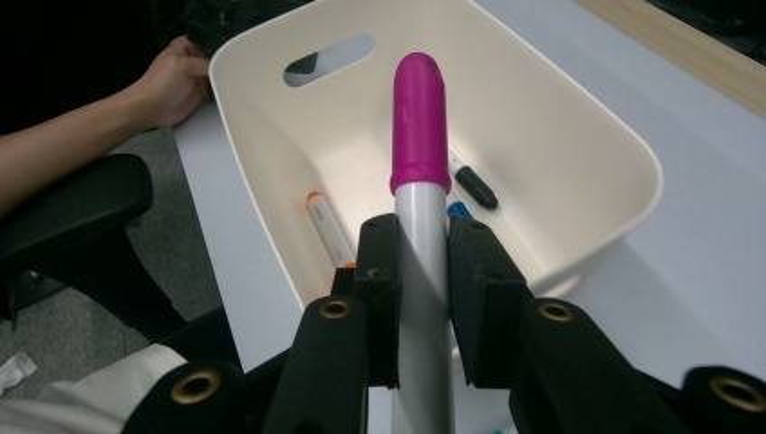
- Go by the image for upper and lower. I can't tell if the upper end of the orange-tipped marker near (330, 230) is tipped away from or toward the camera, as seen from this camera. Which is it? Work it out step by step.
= Ends: upper (311, 191); lower (348, 268)
Axis, lower to upper (right, down, forward): x=-0.44, y=-0.75, z=0.49
Result: Away.
